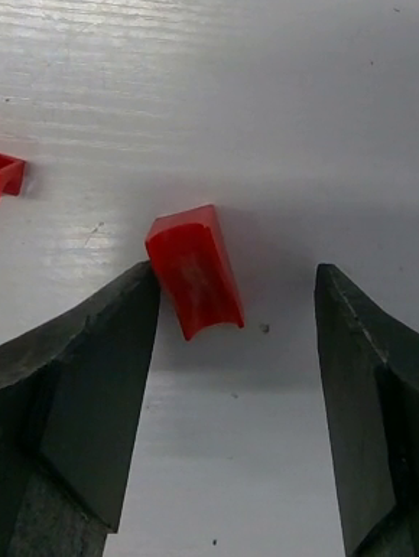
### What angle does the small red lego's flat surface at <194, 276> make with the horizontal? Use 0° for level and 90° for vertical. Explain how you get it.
Normal (right, down, forward): x=-0.02, y=0.55, z=-0.84
Up: x=-0.03, y=0.38, z=-0.92
Result: 11 degrees

